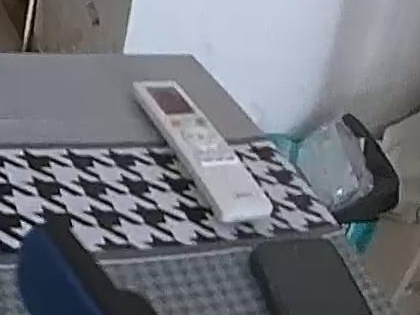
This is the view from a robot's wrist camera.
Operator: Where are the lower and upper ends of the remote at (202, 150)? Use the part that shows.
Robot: (255, 229) and (145, 74)
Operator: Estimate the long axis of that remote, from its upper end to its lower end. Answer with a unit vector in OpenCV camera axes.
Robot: x=0.46, y=0.57, z=-0.68
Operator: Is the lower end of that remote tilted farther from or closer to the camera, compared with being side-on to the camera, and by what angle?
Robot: 45 degrees closer to the camera
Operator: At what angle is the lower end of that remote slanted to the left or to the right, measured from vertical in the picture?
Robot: 35 degrees to the right
